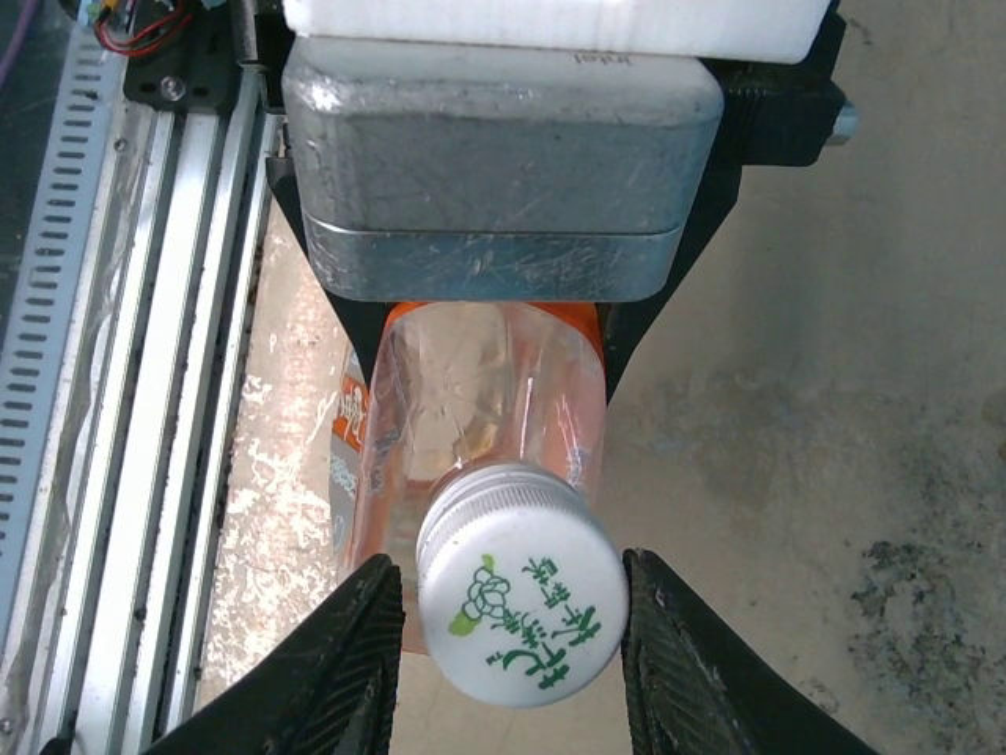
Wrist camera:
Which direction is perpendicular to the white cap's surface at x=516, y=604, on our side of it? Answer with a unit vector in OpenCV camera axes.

[0.06, 0.13, -0.99]

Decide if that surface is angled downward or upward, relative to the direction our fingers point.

Upward.

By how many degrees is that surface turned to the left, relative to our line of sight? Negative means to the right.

-5

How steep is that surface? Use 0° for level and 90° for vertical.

16 deg.

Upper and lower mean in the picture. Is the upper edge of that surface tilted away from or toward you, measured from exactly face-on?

Toward me.

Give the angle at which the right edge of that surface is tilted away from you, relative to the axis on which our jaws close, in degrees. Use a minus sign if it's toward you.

5

